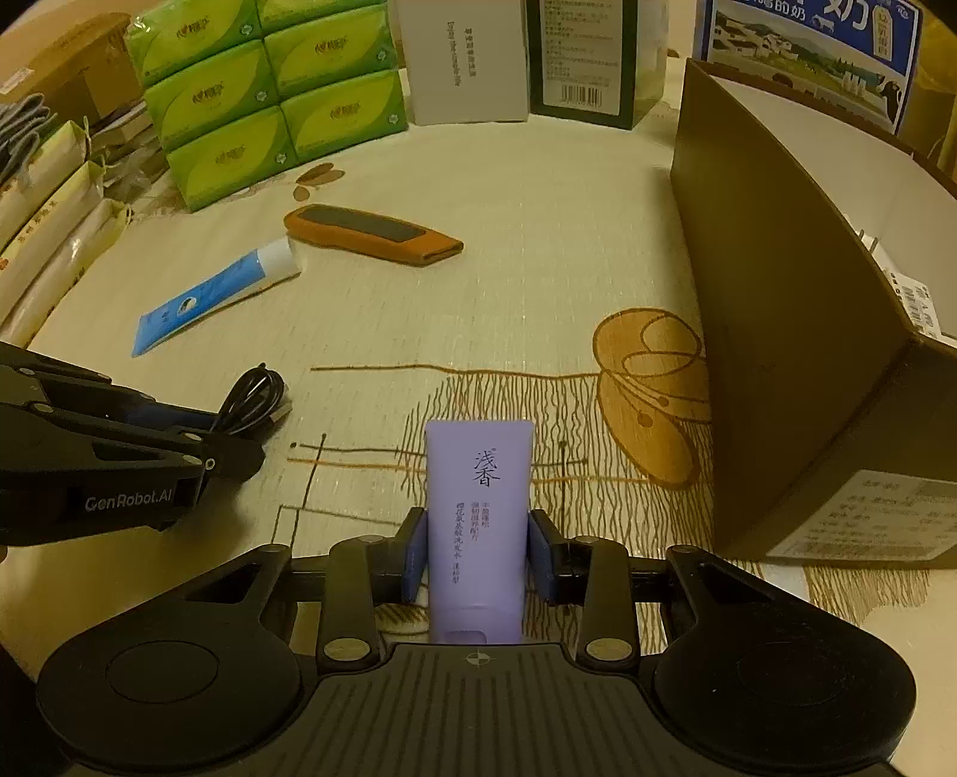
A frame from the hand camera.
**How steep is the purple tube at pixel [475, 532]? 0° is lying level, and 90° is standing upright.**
8 degrees

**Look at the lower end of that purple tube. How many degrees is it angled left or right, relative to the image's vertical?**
3 degrees right

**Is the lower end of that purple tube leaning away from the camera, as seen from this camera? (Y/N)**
N

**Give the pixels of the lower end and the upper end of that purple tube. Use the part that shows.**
[480, 644] and [470, 420]

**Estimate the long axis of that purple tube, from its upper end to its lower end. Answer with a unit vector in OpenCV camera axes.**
(0.05, 0.85, -0.52)

